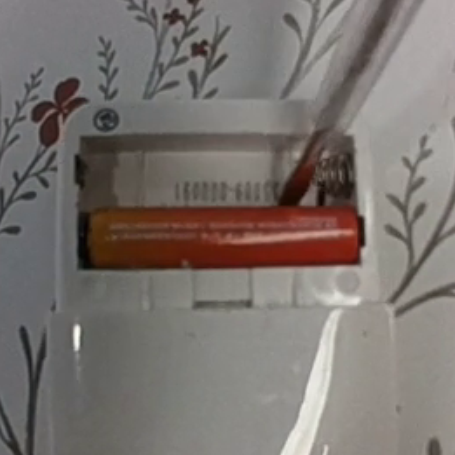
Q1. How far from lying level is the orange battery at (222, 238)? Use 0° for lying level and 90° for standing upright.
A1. 14°

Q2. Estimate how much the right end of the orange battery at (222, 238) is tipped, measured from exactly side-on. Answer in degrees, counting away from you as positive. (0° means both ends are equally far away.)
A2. 4

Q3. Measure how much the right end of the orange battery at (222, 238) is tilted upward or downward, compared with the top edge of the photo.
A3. 0°

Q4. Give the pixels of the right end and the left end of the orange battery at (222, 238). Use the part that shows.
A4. (361, 238) and (82, 239)

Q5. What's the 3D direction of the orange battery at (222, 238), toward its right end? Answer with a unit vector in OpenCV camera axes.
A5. [1.00, 0.00, 0.07]

